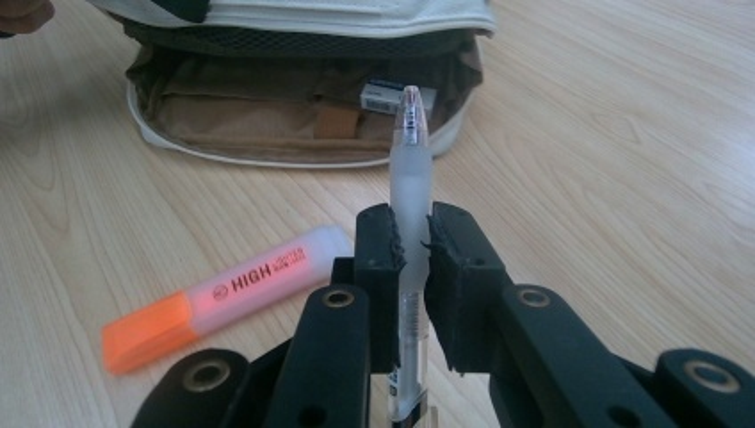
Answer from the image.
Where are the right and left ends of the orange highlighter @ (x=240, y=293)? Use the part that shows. (x=350, y=241) and (x=100, y=359)
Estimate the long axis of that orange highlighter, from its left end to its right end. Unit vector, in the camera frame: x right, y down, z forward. (0.89, -0.42, 0.16)
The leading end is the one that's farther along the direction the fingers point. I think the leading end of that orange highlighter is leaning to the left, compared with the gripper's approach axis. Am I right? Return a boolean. False
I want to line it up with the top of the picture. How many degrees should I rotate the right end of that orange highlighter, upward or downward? Turn it 25° down.
